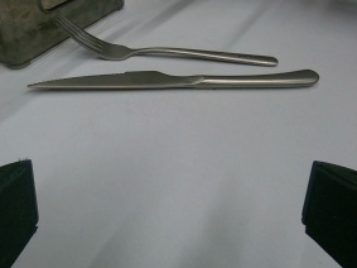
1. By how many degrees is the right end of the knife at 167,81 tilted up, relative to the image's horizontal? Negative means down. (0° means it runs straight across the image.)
1
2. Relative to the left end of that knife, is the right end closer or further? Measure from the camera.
further
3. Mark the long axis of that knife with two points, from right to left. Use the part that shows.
317,81 and 28,83
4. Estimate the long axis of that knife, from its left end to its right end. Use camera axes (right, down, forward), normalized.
[0.97, -0.03, 0.25]
